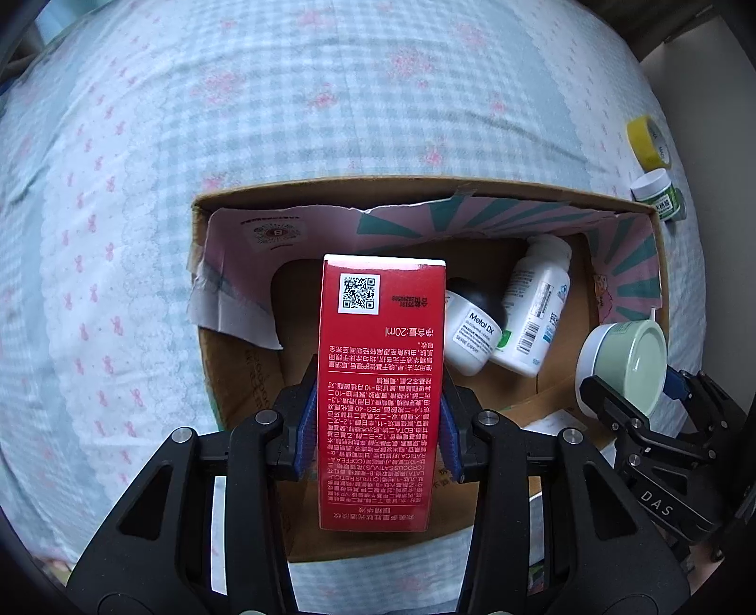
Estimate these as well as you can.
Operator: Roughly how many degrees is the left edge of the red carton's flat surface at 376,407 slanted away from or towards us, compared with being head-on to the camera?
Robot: Towards by 4°
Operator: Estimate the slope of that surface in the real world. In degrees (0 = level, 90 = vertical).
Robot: 9°
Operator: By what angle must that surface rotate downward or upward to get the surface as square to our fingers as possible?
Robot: Turn it down by 21°
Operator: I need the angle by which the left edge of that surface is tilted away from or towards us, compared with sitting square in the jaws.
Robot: Towards by 3°
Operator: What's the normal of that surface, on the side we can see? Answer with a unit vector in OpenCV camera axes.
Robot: (0.07, -0.04, -1.00)
